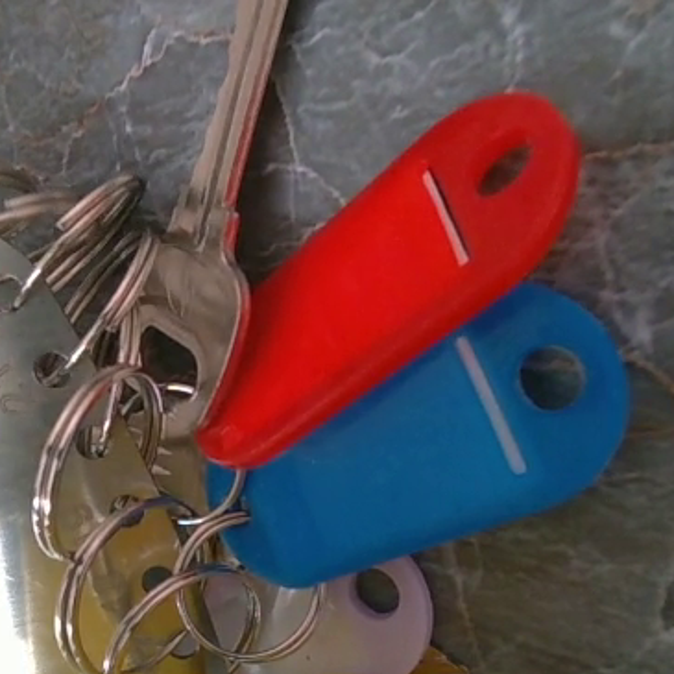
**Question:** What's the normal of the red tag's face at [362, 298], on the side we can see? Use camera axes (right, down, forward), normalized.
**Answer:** (-0.54, -0.14, -0.83)

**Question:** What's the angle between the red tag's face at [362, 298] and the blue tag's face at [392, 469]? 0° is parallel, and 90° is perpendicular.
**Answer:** 17°

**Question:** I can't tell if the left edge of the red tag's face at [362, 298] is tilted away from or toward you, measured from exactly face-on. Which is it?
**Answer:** away from me

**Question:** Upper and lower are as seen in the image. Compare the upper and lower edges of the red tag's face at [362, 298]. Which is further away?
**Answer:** the upper edge

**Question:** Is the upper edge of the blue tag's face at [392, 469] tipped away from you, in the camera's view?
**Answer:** no

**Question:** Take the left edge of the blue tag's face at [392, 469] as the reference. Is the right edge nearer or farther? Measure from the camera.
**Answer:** nearer

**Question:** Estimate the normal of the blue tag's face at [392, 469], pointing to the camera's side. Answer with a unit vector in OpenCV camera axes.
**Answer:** (-0.40, 0.11, -0.91)

